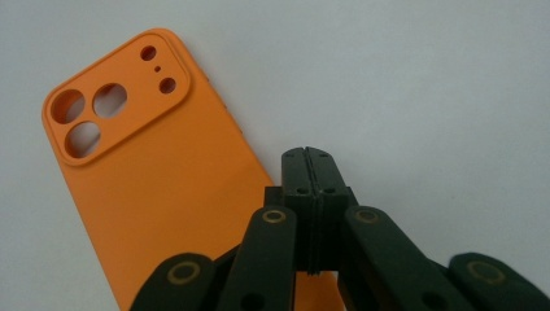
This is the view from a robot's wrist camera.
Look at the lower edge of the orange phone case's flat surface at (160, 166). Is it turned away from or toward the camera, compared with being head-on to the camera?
toward
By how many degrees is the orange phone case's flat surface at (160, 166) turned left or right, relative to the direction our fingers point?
7° left
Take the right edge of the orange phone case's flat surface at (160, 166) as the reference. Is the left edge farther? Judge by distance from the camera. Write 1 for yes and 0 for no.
1
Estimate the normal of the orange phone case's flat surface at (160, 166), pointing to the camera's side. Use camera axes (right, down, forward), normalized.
x=-0.11, y=-0.17, z=-0.98
